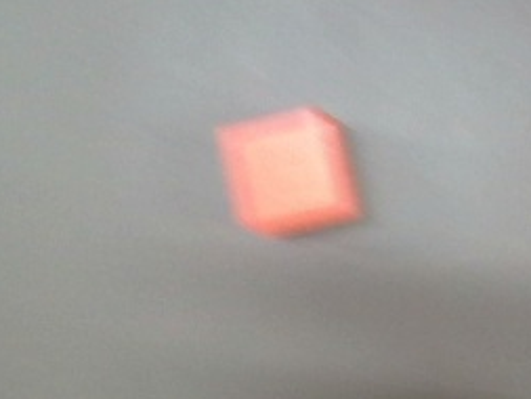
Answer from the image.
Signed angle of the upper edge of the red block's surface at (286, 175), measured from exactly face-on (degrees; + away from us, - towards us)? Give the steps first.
Normal (right, down, forward): x=-0.19, y=0.07, z=-0.98
Result: -2
